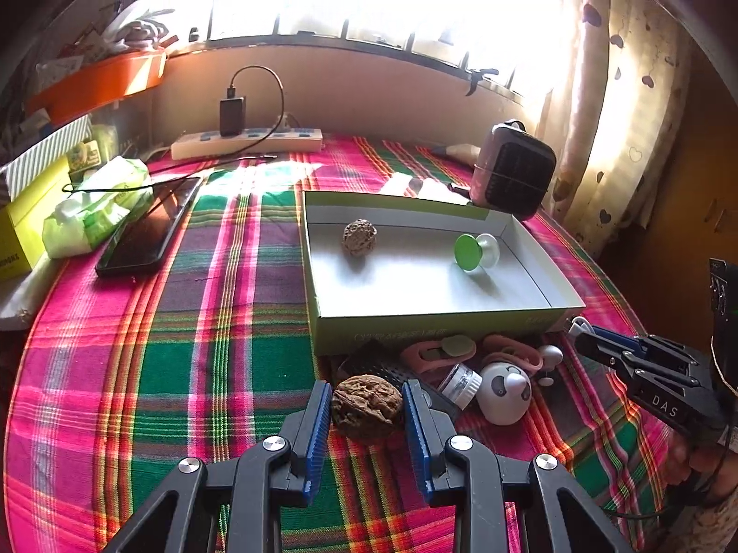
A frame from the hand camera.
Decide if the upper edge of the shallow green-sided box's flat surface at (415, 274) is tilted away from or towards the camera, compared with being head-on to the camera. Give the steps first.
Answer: Normal (right, down, forward): [0.20, -0.72, -0.66]
Result: Away from the camera
